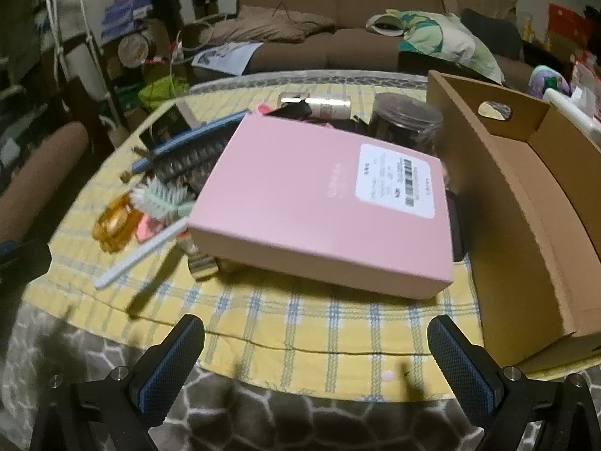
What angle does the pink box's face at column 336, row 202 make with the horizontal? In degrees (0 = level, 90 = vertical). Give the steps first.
Normal (right, down, forward): x=0.07, y=-0.49, z=-0.87
Up: x=-0.09, y=-0.66, z=-0.74
Result: 15°
